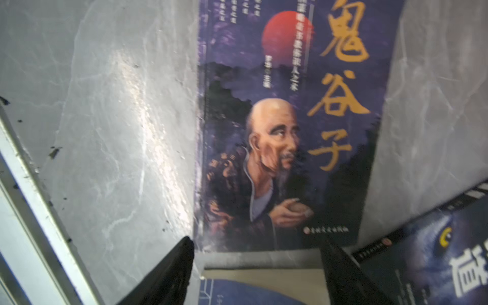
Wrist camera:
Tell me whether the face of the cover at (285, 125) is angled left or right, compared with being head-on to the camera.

Right

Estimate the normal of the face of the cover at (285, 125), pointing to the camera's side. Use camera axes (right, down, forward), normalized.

[0.11, 0.18, -0.98]

